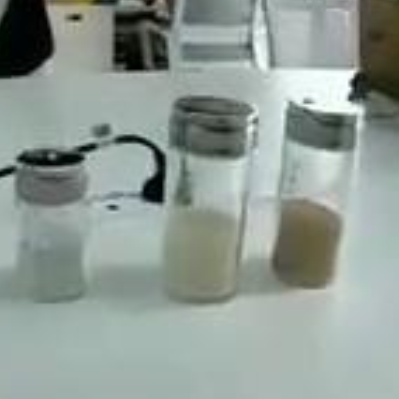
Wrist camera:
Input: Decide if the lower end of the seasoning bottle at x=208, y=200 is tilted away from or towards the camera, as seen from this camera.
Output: Away from the camera.
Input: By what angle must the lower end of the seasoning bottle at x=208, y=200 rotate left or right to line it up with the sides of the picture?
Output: Turn it 6° right.
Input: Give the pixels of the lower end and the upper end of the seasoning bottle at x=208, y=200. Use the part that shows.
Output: x=197, y=301 and x=216, y=98
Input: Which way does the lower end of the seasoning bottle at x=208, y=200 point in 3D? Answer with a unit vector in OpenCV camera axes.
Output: x=-0.09, y=0.93, z=0.35
